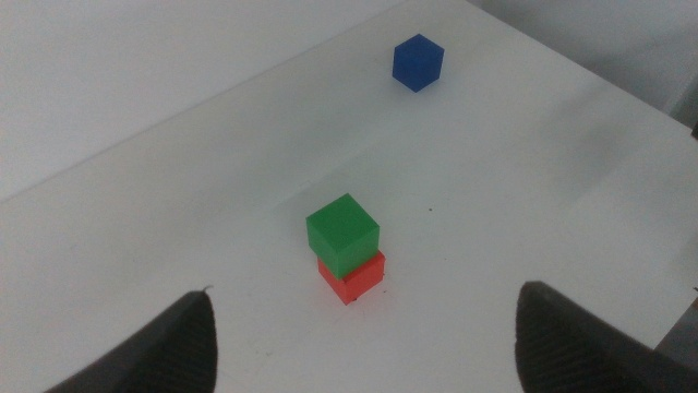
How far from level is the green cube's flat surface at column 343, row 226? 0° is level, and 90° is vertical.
3 deg.
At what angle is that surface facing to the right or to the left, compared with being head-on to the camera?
To the left by 3 deg.
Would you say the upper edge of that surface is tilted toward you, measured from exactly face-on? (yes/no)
No.
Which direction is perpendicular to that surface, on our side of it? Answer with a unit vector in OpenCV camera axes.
(-0.04, -0.55, -0.83)
